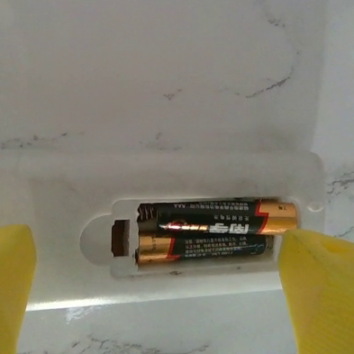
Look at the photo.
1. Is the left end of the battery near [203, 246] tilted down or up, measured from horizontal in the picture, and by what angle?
down by 1°
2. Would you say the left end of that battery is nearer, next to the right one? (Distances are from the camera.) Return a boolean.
true
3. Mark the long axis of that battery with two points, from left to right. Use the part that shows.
[136, 248] and [274, 245]
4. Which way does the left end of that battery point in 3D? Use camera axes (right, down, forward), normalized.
[-0.96, -0.02, -0.28]
